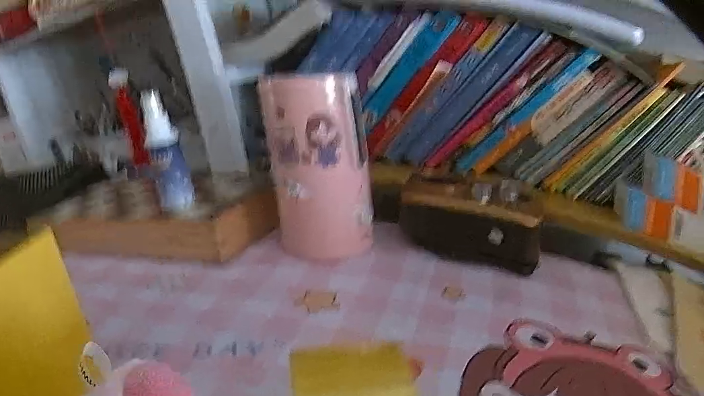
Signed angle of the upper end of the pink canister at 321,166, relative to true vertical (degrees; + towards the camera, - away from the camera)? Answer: -2
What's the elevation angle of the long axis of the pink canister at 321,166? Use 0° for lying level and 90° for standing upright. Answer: 87°
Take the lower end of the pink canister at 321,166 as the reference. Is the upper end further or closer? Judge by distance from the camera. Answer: Closer
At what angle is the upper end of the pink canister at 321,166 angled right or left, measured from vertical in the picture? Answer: 6° left
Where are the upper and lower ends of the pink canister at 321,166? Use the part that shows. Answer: 309,73 and 328,260
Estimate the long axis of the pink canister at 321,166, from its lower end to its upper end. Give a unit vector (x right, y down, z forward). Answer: x=-0.02, y=-0.96, z=-0.27
